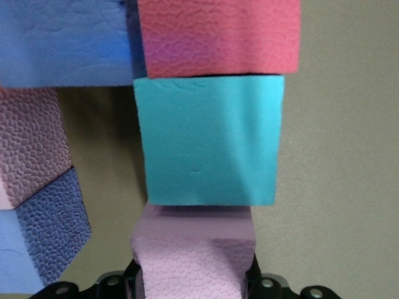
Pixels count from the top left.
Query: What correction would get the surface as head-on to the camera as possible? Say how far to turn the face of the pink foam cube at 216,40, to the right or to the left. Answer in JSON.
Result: {"turn": "right", "degrees": 3}
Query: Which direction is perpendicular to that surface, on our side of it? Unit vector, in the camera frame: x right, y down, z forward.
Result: (-0.11, 0.32, -0.94)
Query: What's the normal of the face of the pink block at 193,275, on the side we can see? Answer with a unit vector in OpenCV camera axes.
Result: (-0.07, 0.27, -0.96)
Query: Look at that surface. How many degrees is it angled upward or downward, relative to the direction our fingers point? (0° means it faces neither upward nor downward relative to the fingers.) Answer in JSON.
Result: {"direction": "down", "degrees": 14}
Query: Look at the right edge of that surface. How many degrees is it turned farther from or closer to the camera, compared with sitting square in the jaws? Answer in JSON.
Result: {"direction": "closer", "degrees": 1}
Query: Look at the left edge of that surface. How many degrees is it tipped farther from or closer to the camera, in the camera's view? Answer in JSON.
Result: {"direction": "farther", "degrees": 6}
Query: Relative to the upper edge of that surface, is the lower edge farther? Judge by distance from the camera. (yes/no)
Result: yes
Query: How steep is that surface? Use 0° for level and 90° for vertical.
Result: 4°
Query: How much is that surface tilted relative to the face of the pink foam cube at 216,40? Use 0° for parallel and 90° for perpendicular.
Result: 4°
